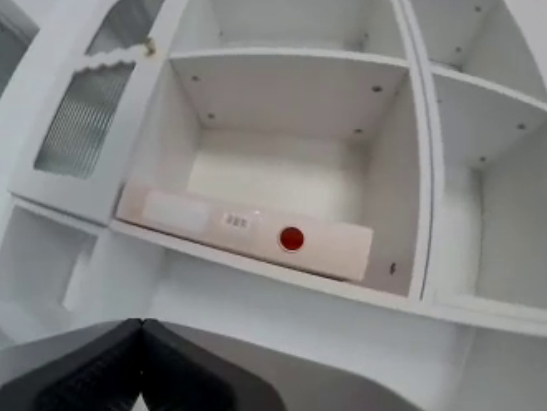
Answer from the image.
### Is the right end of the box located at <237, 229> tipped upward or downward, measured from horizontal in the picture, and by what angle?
13° downward

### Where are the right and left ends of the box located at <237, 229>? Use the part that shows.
<369, 260> and <117, 201>

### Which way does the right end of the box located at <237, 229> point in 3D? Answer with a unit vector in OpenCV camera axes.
x=0.98, y=0.20, z=-0.04

